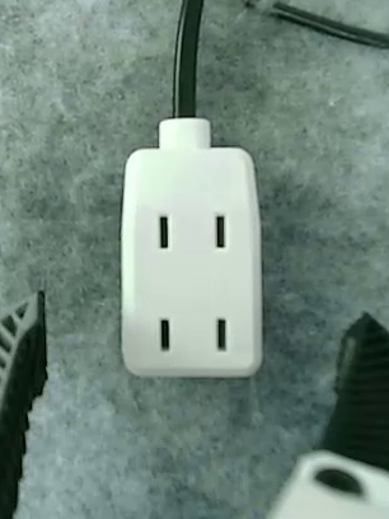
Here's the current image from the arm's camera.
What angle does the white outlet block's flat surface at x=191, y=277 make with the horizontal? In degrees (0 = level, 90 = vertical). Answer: 6 degrees
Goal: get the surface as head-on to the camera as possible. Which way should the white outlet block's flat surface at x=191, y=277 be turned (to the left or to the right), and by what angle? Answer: turn it 2 degrees left
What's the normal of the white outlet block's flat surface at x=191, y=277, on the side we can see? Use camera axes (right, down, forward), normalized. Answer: x=0.04, y=-0.02, z=-1.00
